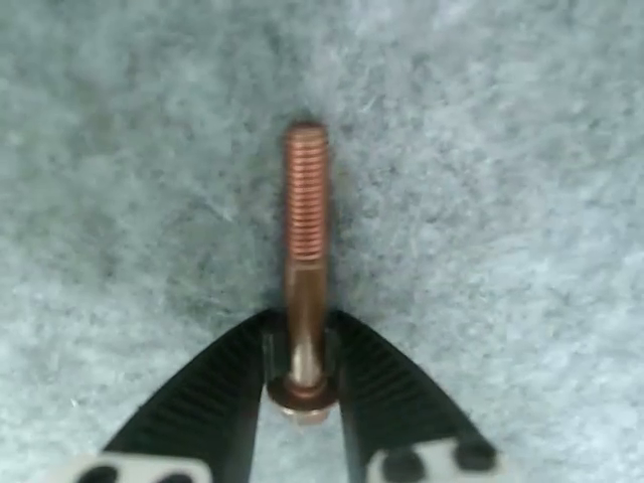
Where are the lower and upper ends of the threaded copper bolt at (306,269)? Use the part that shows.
(304,422) and (308,123)
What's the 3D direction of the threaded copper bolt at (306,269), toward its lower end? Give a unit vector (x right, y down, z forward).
(-0.03, 0.93, 0.36)
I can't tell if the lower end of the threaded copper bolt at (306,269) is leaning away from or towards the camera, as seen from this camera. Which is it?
away from the camera
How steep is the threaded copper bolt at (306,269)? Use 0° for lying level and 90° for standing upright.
10 degrees
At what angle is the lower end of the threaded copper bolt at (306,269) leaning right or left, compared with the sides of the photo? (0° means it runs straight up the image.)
left by 1 degree
